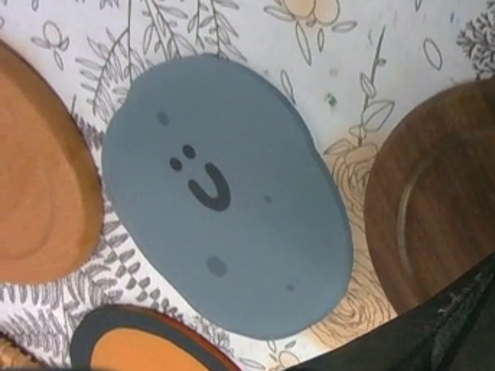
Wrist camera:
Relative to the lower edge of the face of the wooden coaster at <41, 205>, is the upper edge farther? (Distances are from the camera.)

Nope

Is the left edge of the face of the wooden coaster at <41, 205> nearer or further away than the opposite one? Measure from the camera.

Further away

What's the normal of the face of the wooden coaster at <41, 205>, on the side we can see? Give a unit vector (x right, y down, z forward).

x=-0.67, y=0.37, z=-0.65

